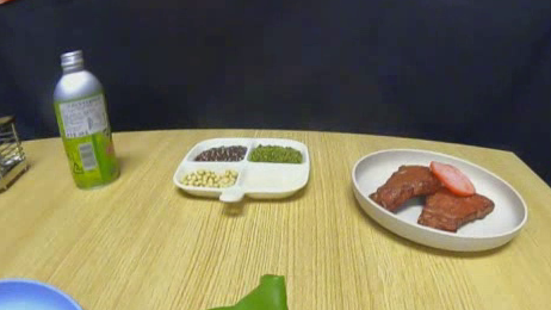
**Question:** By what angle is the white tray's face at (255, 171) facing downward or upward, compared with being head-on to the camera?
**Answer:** 63° up.

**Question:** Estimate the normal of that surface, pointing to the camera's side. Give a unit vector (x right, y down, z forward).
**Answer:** (-0.01, -0.91, -0.40)

